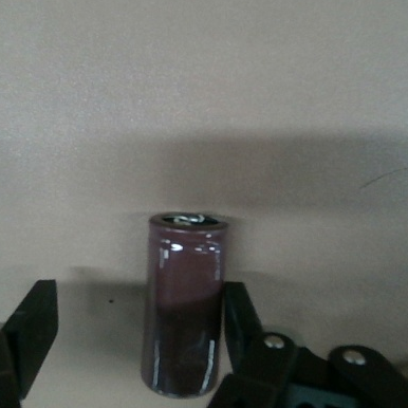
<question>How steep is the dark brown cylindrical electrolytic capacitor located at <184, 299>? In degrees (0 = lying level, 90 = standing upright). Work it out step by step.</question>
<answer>Ends: upper <188, 213>; lower <179, 396>
Axis, lower to upper (right, down, forward): x=0.06, y=-0.99, z=-0.16
Up: x=-0.01, y=0.15, z=-0.99
Result: 0°</answer>
